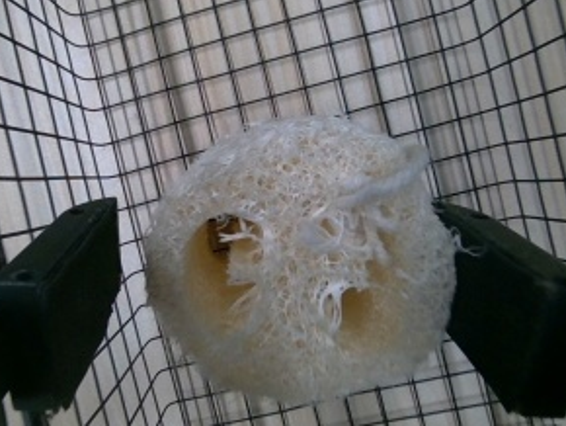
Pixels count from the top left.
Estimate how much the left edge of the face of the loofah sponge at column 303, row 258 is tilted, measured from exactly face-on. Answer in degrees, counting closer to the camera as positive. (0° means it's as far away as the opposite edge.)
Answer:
3
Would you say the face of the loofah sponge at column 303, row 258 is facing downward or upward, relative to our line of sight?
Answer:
down
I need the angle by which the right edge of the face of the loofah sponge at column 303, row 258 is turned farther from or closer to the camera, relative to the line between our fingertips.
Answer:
7 deg closer
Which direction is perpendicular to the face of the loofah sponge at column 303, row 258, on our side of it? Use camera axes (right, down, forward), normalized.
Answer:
(0.00, 0.28, -0.96)
